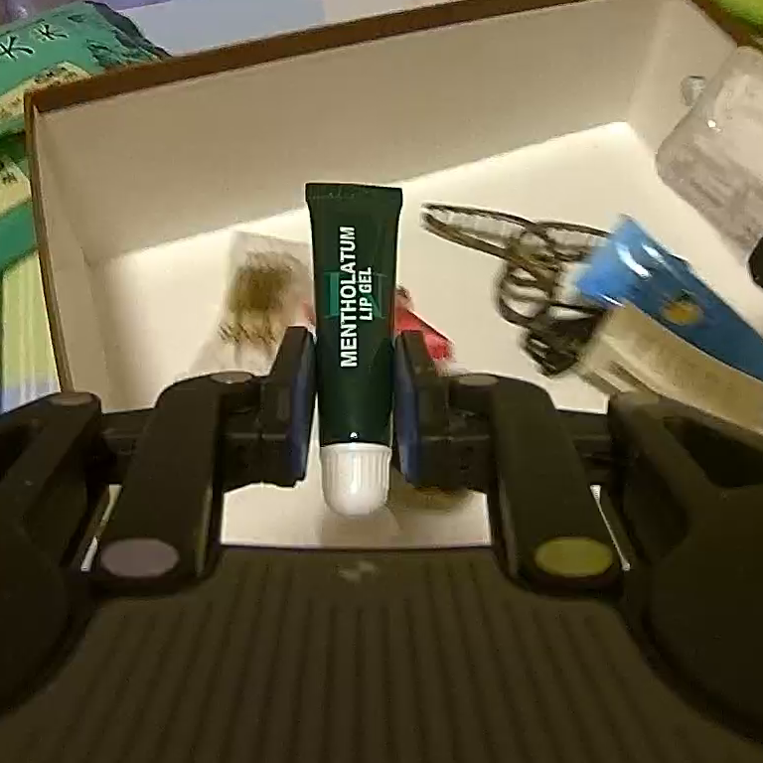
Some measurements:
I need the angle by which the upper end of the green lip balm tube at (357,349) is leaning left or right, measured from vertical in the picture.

Left by 1 degree

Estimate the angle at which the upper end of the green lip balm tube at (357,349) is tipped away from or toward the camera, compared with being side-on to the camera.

Toward by 7 degrees

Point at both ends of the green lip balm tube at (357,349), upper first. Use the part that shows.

(353,182) and (361,516)

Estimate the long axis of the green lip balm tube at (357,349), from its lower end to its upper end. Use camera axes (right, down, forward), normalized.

(-0.02, -0.99, -0.17)

